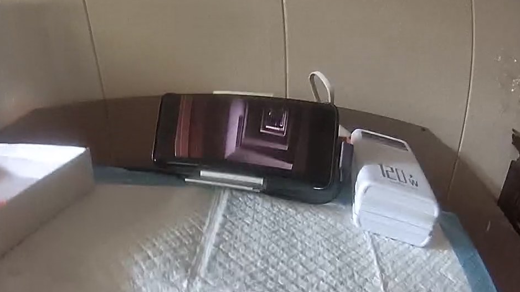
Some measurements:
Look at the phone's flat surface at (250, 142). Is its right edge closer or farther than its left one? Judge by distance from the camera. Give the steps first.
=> Normal (right, down, forward): [-0.20, -0.24, -0.95]
Result: closer
